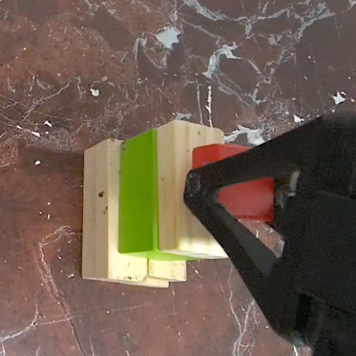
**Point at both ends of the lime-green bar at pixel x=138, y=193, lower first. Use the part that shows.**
x=136, y=258 and x=141, y=129

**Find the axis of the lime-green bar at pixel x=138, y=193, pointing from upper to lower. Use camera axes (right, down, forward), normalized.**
(-0.02, 0.98, -0.20)

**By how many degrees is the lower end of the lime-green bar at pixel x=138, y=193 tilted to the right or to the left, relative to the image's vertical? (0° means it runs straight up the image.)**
To the left by 2 degrees

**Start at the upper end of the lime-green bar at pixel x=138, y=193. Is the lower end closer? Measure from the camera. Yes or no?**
Yes

